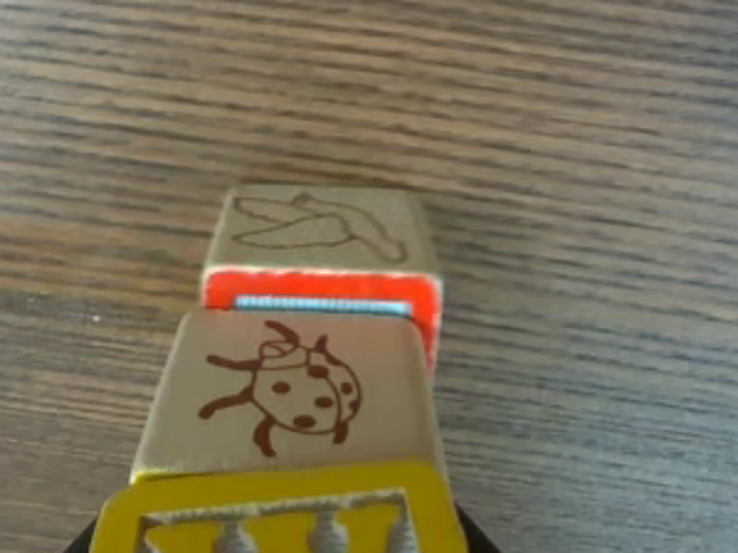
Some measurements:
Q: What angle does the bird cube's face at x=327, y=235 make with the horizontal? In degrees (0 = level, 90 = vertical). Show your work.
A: Normal (right, down, forward): (0.07, -0.90, -0.43)
Up: (0.05, 0.44, -0.90)
Result: 89°
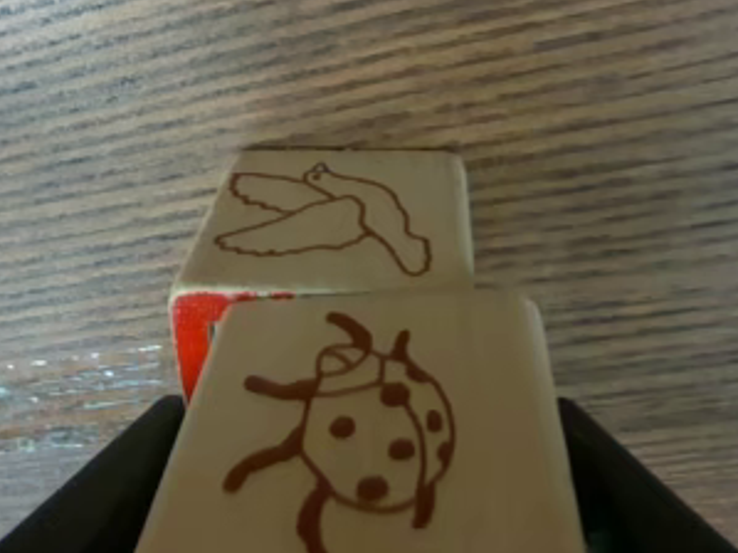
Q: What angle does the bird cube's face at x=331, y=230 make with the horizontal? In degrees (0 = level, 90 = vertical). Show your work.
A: Normal (right, down, forward): (0.00, -0.76, -0.65)
Up: (-0.08, 0.58, -0.81)
Result: 85°
